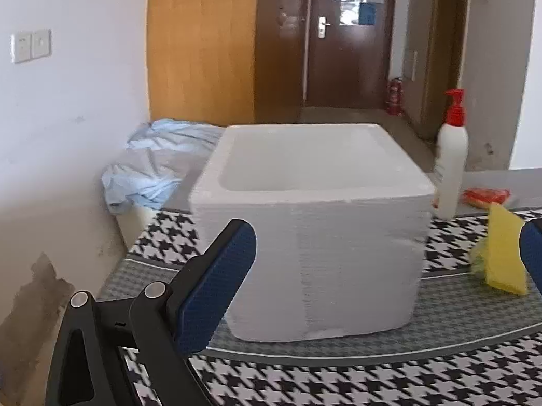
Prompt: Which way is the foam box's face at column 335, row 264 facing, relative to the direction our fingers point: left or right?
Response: Right.

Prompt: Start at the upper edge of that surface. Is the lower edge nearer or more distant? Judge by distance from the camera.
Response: More distant.

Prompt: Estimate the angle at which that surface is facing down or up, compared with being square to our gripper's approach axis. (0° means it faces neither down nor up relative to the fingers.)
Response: Down by 3 deg.

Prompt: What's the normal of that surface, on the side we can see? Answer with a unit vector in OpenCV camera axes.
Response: (-0.03, 0.52, -0.85)

